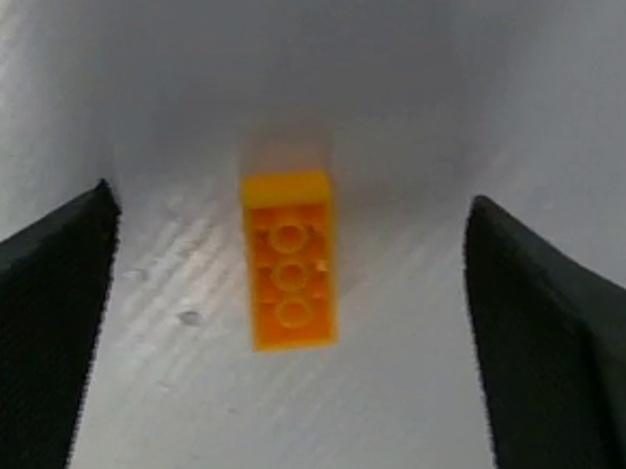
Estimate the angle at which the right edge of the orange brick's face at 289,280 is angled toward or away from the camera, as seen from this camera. 5 degrees away from the camera.
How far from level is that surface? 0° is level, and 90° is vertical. 2 degrees.
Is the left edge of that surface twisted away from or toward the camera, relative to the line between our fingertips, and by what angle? 7 degrees toward the camera.
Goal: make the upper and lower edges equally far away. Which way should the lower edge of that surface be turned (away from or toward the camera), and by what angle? Turn it 32 degrees toward the camera.
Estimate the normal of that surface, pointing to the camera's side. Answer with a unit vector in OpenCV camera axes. (0.11, 0.48, -0.87)
